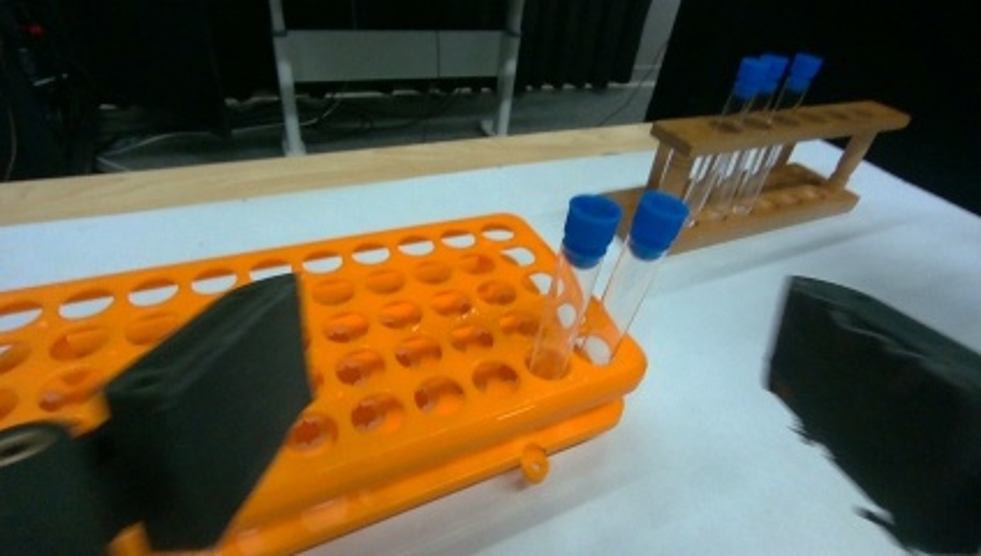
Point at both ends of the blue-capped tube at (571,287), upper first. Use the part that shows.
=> (599,196) and (543,378)
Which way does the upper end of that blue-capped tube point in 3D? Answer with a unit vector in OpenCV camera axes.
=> [0.12, -0.75, -0.65]
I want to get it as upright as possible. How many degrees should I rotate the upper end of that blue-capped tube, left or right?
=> turn it left by 1 deg
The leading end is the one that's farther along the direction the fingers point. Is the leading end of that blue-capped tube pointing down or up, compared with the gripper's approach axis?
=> down
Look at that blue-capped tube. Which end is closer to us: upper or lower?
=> the upper end
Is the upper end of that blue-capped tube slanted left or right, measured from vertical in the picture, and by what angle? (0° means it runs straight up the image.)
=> right by 17 deg
